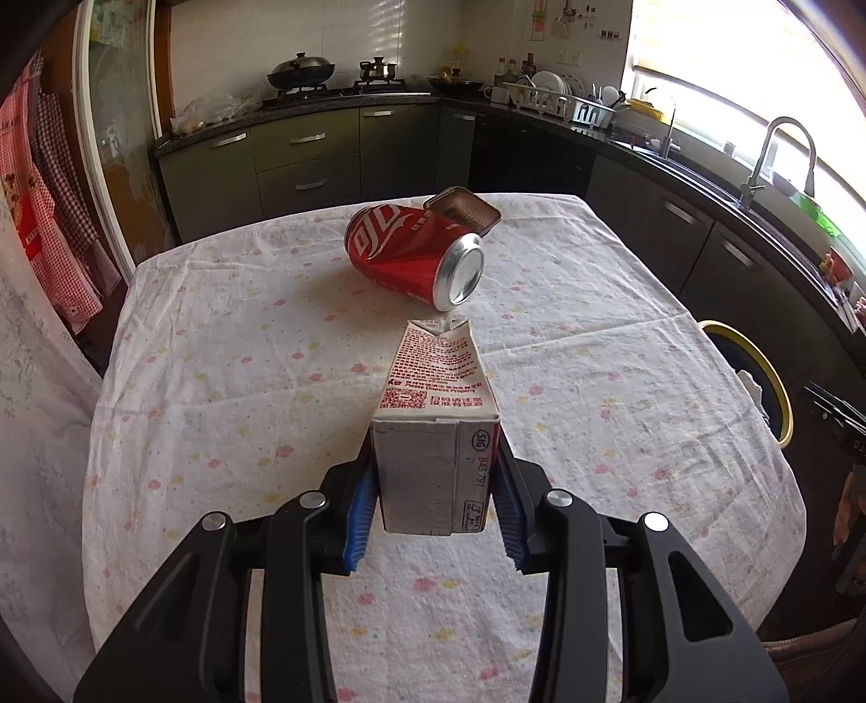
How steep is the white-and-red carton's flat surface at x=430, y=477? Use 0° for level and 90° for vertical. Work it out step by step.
Normal (right, down, forward): x=-0.04, y=0.43, z=-0.90
Up: x=0.07, y=-0.66, z=-0.75
Result: 67°.
